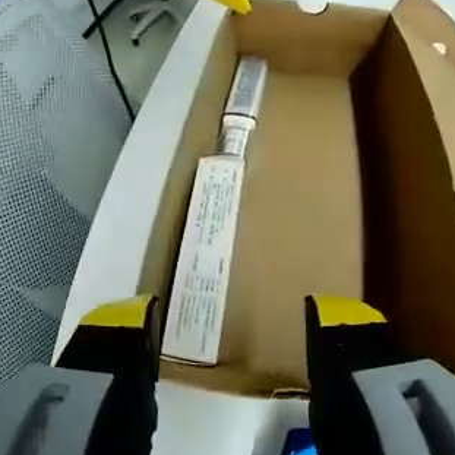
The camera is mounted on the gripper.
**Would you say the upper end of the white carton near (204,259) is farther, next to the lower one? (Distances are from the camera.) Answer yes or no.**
yes

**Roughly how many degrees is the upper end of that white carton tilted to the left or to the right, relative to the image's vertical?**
10 degrees to the right

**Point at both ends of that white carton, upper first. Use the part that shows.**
(223,154) and (187,363)

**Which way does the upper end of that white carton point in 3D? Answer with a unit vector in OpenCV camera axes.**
[0.13, -0.92, 0.36]

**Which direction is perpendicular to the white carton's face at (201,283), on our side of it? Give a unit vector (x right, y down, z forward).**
[-0.09, -0.38, -0.92]

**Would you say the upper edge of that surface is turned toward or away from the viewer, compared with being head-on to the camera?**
away from the viewer

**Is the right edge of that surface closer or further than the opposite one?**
closer

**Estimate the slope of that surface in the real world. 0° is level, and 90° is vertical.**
0 degrees

